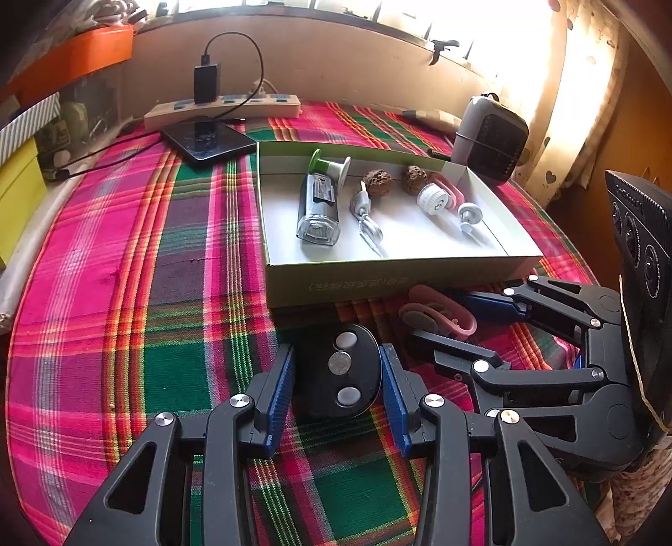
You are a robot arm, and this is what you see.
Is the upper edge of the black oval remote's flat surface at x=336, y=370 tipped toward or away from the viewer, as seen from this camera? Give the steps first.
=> Normal (right, down, forward): x=-0.21, y=-0.54, z=-0.81
Result: away
